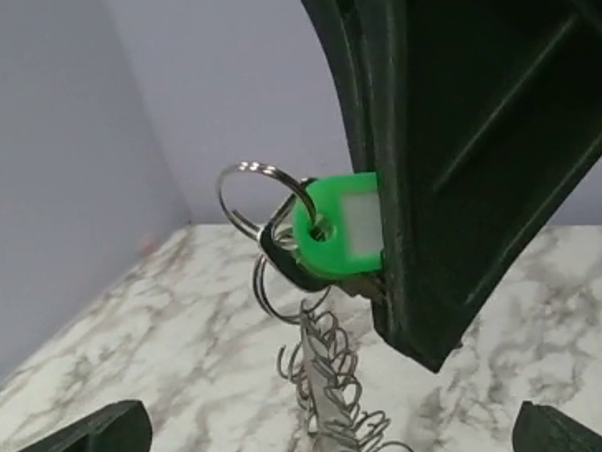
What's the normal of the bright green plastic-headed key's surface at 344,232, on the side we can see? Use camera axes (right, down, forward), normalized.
(0.19, -0.09, -0.98)
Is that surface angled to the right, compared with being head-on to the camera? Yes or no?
Yes
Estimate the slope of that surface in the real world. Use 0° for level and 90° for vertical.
64 degrees
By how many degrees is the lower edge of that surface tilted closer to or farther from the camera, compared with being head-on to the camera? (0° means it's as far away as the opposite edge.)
4 degrees closer
